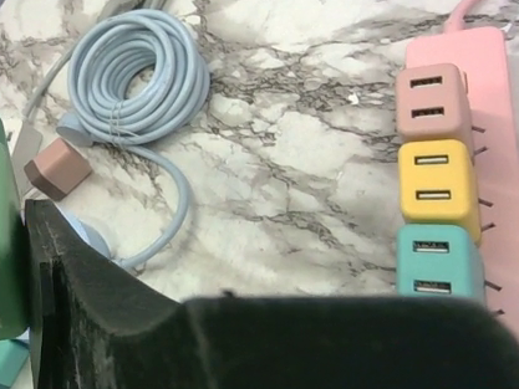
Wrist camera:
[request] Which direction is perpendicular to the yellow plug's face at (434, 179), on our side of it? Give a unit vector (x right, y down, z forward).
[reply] (-0.33, -0.40, -0.85)
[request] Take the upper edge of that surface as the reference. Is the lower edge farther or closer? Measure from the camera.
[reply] closer
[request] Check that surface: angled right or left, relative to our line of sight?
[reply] left
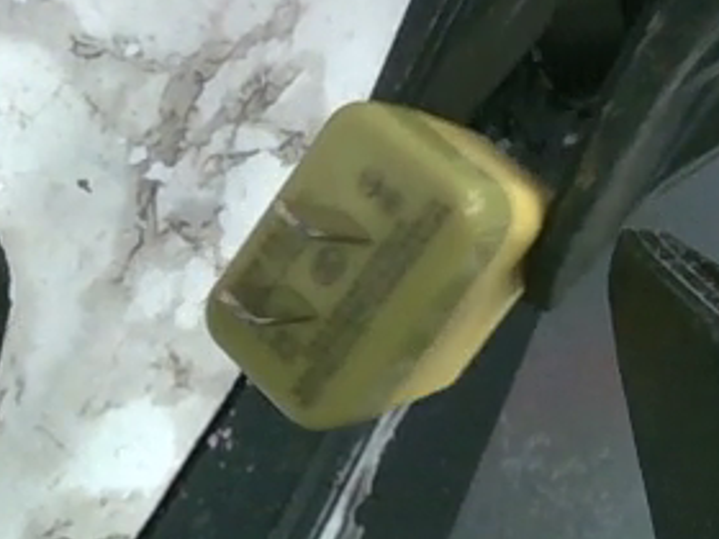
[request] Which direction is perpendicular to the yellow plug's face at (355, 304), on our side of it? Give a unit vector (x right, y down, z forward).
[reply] (-0.37, 0.23, -0.90)
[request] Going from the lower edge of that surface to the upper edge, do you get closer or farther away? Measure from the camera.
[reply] closer
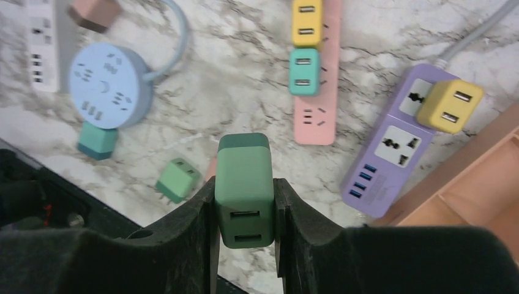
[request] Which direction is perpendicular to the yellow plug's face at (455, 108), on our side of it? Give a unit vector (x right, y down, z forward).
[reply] (-0.27, 0.15, -0.95)
